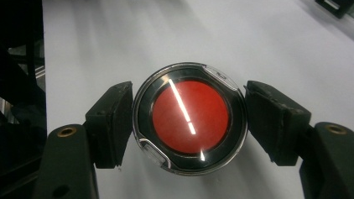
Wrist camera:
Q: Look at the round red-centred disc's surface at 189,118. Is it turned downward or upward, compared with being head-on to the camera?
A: upward
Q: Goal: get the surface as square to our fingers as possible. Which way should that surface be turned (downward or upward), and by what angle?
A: turn it 40 degrees downward
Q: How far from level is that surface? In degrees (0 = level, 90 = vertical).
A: 10 degrees
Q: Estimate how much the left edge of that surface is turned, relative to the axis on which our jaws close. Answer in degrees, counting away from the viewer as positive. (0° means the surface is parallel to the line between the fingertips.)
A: 3
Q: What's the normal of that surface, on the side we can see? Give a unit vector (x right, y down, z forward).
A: [-0.04, -0.37, -0.93]
